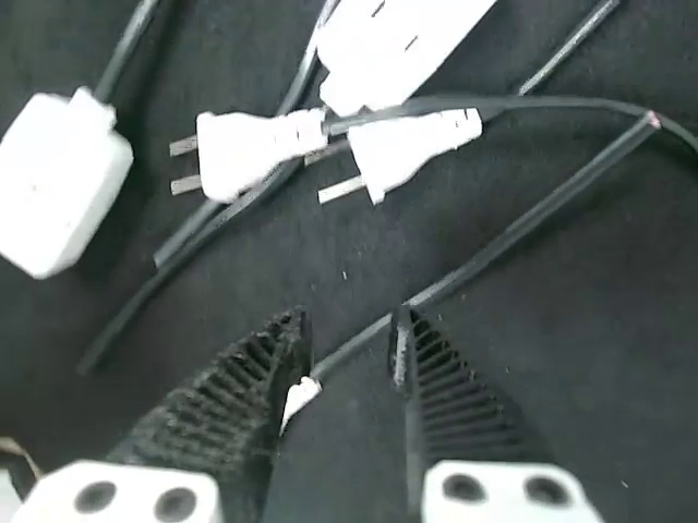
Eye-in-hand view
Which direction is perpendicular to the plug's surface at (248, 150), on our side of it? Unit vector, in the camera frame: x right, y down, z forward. [-0.02, 0.52, -0.85]
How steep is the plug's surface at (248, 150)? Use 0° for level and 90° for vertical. 16 degrees
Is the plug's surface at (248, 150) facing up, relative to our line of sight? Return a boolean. false
